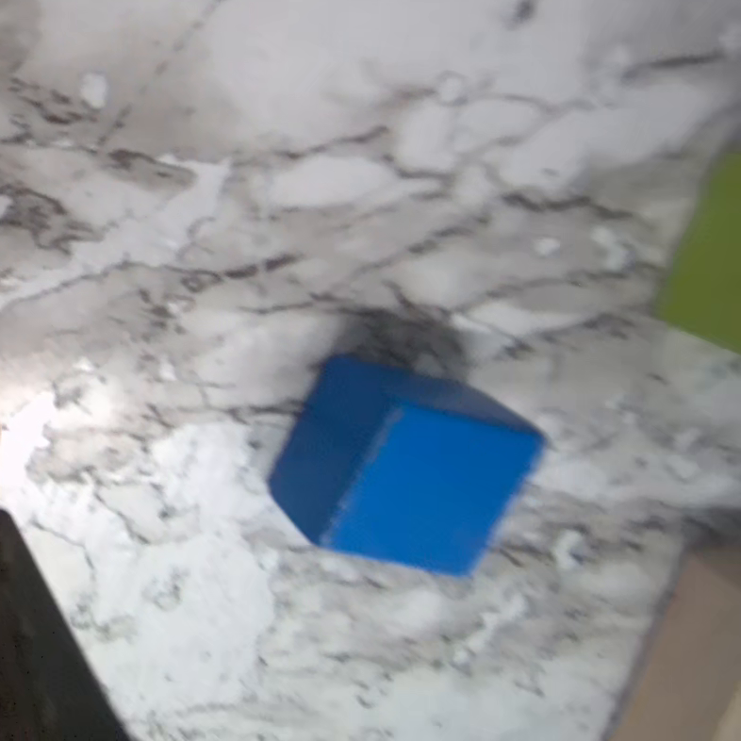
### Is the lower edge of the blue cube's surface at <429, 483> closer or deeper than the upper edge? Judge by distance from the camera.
Deeper

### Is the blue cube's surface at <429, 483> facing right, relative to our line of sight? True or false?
True

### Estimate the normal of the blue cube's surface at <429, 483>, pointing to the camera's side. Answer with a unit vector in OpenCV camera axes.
x=0.57, y=0.48, z=-0.67

